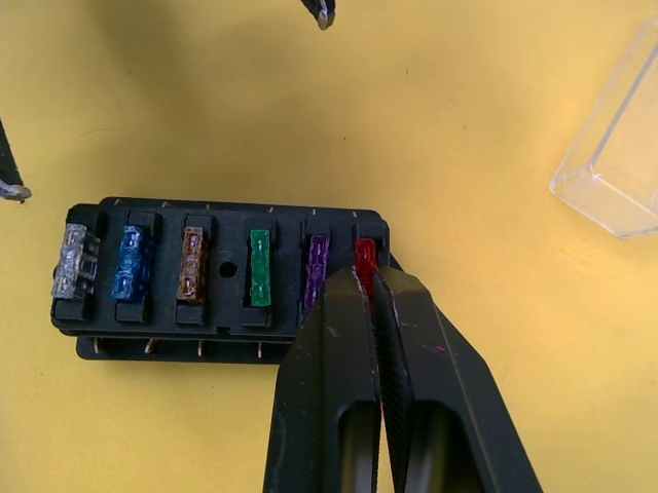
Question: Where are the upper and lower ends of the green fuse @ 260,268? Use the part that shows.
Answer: 259,230 and 261,305

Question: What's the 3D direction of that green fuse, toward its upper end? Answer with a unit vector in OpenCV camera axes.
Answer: [-0.05, -0.97, 0.22]

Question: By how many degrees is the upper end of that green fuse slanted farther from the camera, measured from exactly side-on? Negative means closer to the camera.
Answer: 10

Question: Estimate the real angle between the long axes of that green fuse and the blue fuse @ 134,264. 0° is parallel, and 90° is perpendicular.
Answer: 3 deg

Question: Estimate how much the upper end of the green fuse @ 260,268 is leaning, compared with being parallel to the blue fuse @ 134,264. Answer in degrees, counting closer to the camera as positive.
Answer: -1

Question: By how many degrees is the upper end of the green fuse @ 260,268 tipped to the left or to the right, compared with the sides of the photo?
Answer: 1 deg to the left

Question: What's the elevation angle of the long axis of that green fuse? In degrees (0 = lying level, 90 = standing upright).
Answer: 3 deg

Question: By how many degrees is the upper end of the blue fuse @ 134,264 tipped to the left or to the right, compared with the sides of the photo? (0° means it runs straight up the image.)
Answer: 6 deg to the right

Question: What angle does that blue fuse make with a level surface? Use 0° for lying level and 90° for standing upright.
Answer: 2 deg

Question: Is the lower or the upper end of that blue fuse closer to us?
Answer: the lower end

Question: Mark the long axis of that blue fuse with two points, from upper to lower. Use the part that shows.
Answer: 138,226 and 130,302

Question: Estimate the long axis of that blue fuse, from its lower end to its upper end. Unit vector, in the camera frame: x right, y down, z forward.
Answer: [0.00, -0.98, 0.21]

